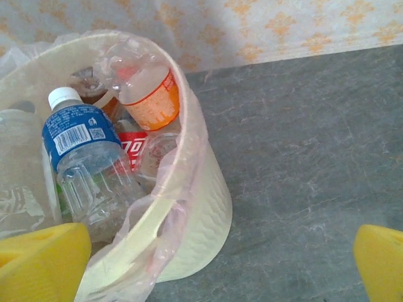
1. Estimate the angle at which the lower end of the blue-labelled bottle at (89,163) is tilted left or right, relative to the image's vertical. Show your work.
Ends: lower (116,237); upper (63,87)
Result: 19° right.
